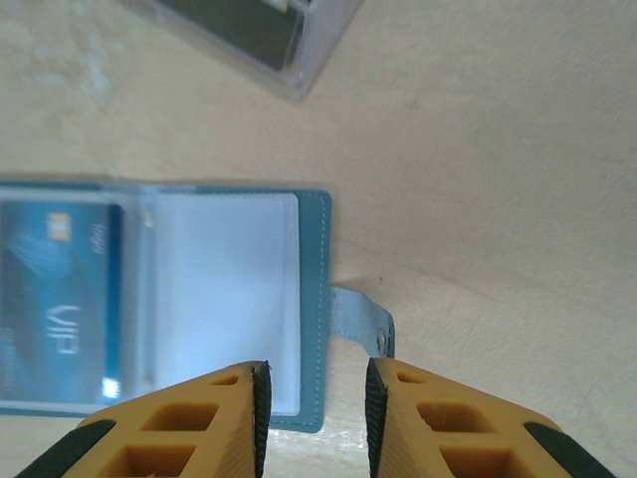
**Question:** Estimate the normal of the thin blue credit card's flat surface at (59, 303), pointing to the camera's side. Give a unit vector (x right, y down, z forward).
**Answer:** [0.00, 0.06, -1.00]

